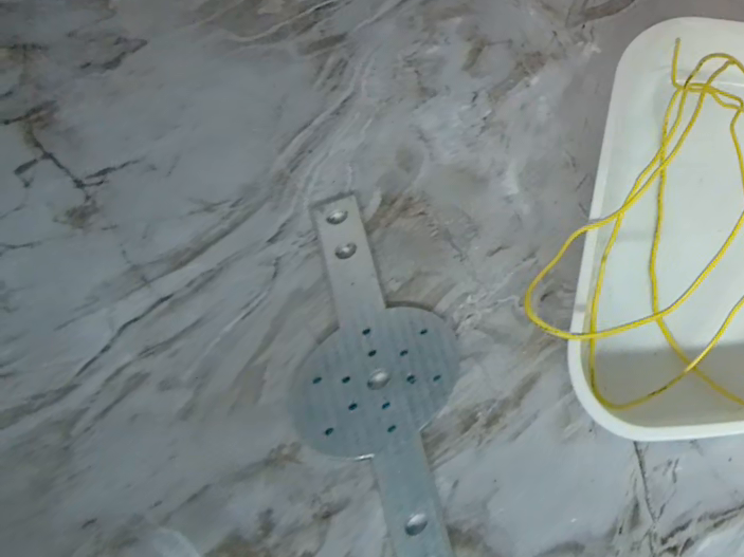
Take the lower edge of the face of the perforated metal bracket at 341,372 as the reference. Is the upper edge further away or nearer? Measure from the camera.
Further away
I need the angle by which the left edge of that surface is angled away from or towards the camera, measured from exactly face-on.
9° away
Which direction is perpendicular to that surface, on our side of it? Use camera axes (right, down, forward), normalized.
x=-0.13, y=-0.29, z=-0.95
